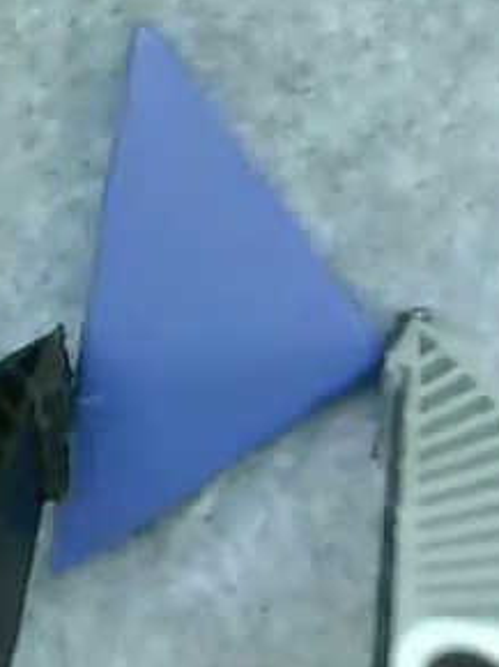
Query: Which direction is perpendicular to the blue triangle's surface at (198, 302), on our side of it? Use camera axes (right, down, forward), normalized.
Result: (-0.05, 0.15, -0.99)
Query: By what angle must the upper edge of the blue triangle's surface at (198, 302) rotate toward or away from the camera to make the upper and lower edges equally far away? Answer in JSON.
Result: {"turn": "away", "degrees": 7}
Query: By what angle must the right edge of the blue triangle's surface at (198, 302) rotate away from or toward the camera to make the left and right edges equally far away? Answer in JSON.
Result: {"turn": "away", "degrees": 5}
